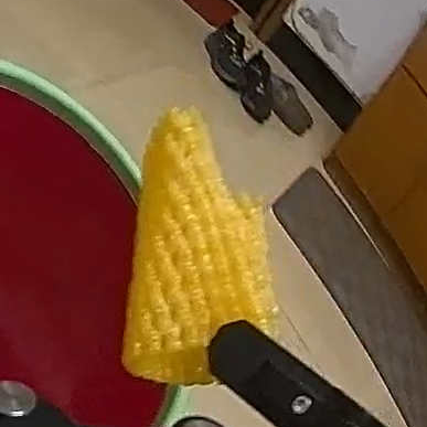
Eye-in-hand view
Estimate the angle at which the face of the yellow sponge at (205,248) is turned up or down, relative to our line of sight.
up by 6°

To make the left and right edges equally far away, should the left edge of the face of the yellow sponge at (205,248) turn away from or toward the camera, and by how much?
turn it away from the camera by 12°

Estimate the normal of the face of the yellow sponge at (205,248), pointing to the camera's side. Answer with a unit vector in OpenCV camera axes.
x=0.21, y=-0.16, z=-0.97

